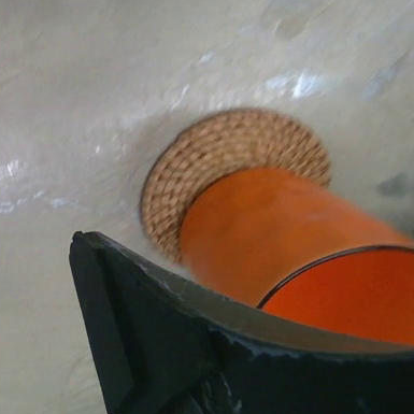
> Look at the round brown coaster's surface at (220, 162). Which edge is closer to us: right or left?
left
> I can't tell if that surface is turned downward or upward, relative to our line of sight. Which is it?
down
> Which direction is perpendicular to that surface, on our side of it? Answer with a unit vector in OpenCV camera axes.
x=0.41, y=0.43, z=-0.81
